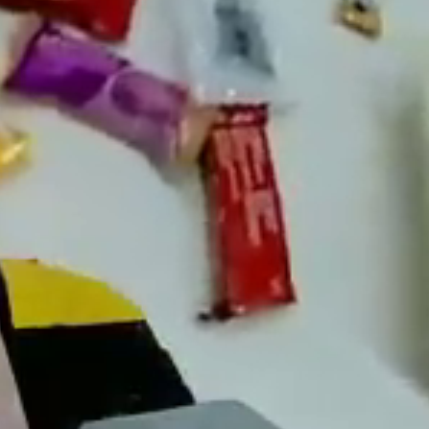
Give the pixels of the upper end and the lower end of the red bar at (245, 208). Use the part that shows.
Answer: (229, 103) and (255, 313)
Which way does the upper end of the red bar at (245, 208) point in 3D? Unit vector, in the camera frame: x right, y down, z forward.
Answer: [-0.15, -0.96, 0.25]
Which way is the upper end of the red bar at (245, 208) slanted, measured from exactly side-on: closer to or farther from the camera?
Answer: Farther from the camera
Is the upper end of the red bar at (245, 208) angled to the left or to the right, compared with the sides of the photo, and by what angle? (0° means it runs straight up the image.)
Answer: 7° to the left
